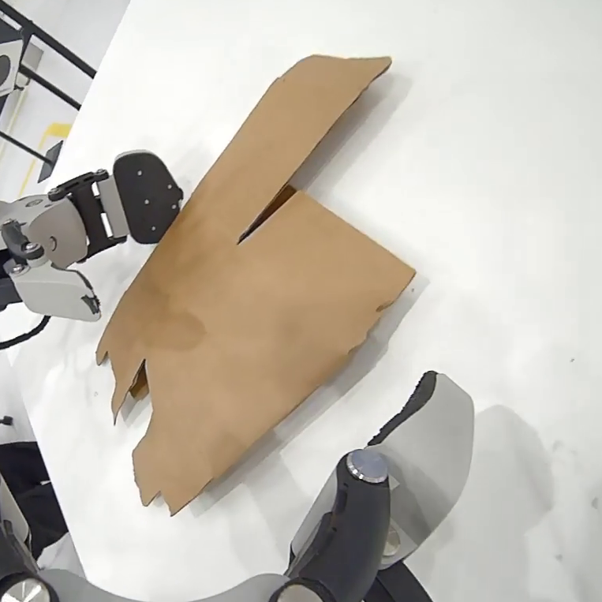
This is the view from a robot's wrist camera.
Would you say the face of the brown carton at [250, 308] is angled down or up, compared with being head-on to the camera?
up
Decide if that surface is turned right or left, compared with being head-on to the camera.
left
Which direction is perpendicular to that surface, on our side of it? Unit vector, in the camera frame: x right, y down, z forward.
[-0.48, -0.33, -0.81]
